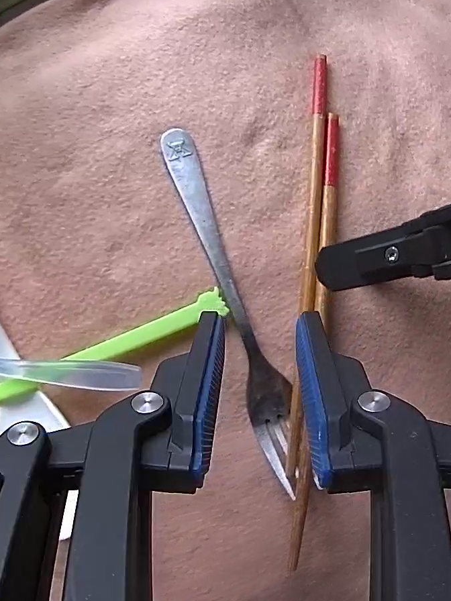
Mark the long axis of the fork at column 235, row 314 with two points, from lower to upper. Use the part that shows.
column 302, row 495 and column 175, row 127

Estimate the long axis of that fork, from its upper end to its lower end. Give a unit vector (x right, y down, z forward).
[0.31, 0.94, -0.12]

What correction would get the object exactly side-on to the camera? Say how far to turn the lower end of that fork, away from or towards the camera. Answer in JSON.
{"turn": "away", "degrees": 6}

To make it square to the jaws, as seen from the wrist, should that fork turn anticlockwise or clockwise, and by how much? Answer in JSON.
{"turn": "clockwise", "degrees": 23}

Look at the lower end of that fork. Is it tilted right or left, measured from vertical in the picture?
right

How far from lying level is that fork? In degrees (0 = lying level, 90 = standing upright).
0 degrees

